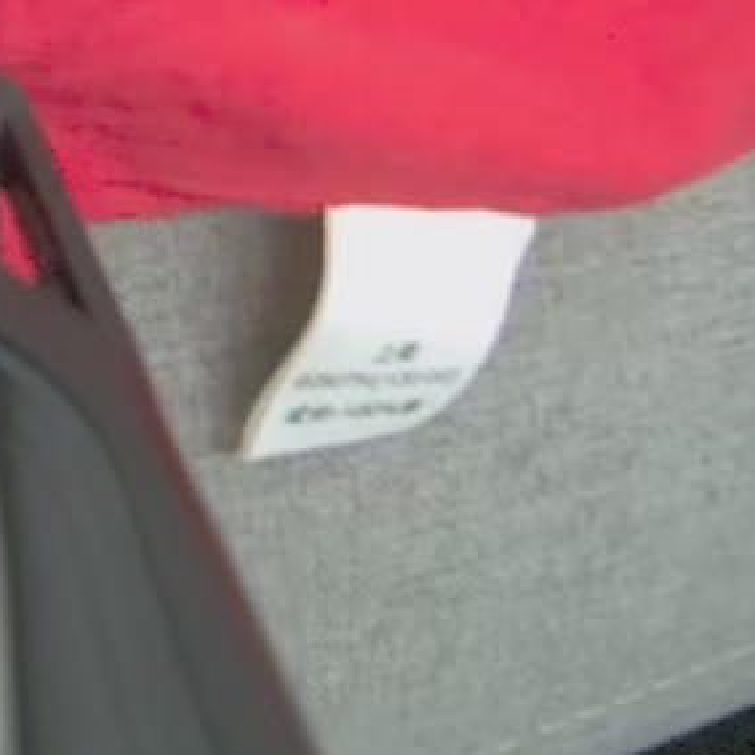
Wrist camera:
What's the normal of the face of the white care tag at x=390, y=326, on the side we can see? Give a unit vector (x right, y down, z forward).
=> [0.55, 0.56, -0.62]
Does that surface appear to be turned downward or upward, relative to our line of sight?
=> Down
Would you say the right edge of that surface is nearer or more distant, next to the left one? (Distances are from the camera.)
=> More distant
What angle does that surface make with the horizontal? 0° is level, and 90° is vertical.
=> 28°
